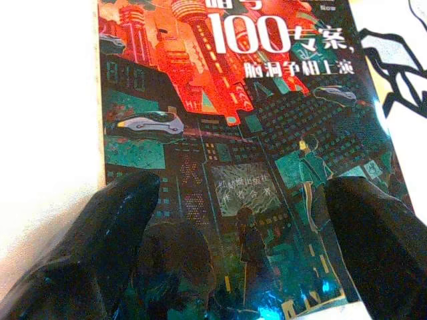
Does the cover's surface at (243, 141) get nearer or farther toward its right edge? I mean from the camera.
farther
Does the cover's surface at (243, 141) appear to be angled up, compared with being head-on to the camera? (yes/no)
yes
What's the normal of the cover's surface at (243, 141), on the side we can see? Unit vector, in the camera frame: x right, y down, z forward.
(0.20, -0.30, -0.93)
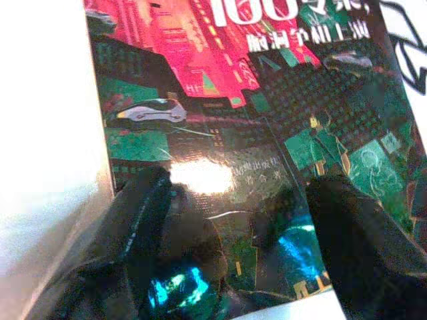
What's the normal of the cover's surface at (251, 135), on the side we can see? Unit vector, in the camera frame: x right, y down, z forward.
(0.23, -0.16, -0.96)
